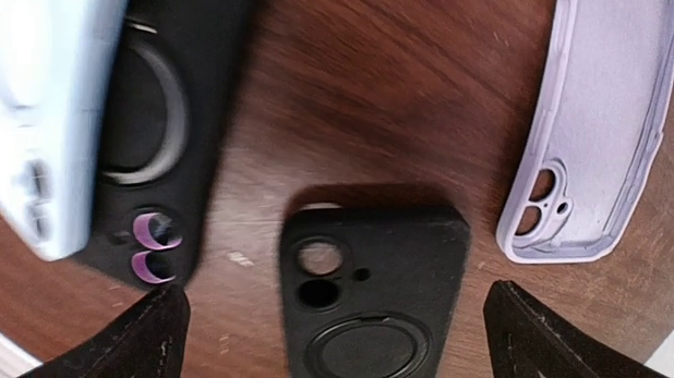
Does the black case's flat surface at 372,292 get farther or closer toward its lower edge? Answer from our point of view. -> Farther
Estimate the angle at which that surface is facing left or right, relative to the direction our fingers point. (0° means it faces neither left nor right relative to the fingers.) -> Right by 2 deg
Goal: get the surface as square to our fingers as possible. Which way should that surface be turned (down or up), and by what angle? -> Turn it down by 10 deg
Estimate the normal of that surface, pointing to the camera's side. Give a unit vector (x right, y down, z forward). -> [0.05, 0.43, -0.90]
